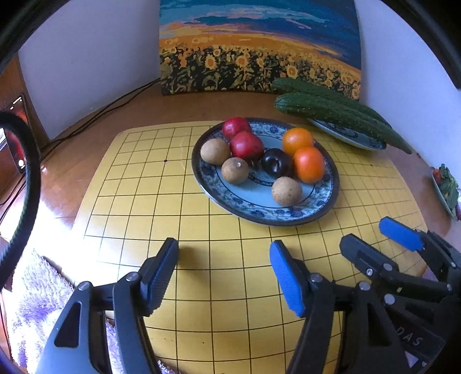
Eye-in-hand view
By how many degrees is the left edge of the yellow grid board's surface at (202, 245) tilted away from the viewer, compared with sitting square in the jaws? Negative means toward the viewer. 0
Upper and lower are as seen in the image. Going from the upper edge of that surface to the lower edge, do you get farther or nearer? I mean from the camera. Nearer
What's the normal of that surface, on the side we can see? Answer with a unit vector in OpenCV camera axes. [0.05, -0.63, -0.77]
